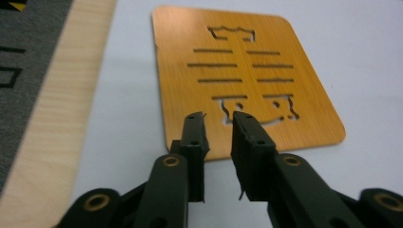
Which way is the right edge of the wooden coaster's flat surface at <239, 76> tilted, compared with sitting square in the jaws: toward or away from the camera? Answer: Away
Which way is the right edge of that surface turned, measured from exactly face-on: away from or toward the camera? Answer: Away
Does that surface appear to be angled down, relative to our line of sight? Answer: No
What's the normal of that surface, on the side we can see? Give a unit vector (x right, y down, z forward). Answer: x=0.21, y=-0.46, z=-0.86
